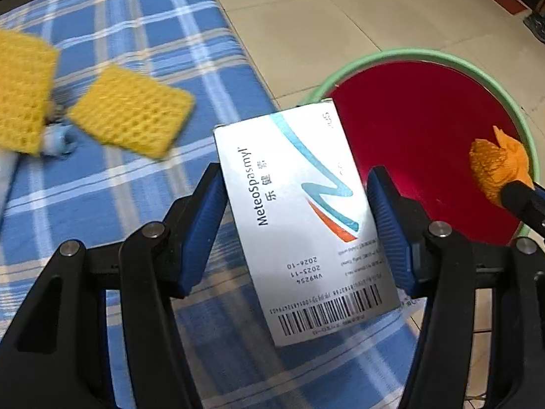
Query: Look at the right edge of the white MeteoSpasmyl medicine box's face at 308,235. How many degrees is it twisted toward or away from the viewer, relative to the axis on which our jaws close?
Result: 3° away
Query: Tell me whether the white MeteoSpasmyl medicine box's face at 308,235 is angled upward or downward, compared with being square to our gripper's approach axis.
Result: up
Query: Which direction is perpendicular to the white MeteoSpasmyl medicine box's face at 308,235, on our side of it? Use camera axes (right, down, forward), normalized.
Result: (-0.02, -0.10, -0.99)
